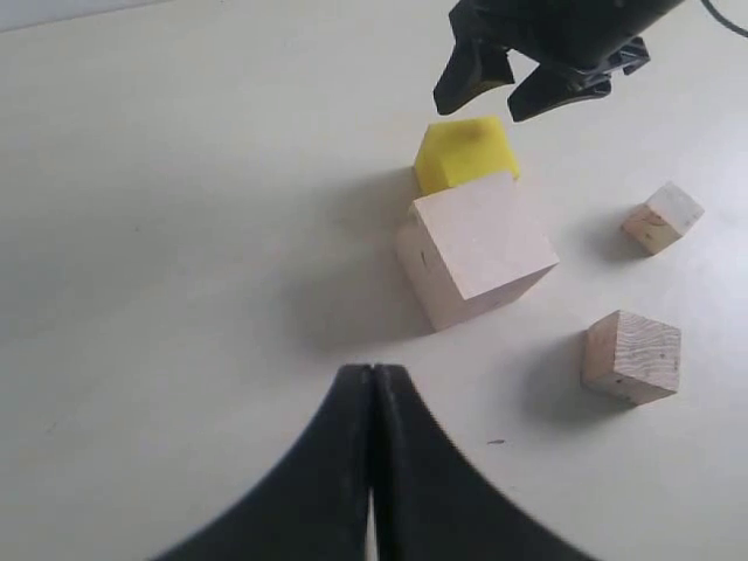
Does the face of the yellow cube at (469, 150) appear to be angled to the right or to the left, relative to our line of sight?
to the right
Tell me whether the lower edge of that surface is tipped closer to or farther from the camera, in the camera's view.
closer to the camera
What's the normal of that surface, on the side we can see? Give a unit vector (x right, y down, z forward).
x=0.16, y=-0.35, z=-0.92
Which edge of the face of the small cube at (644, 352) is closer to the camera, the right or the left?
the left edge
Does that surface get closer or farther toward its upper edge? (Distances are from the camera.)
farther
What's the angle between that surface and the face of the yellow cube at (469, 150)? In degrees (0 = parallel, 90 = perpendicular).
1°
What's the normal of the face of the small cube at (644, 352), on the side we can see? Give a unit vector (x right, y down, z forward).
x=0.14, y=-0.36, z=-0.92
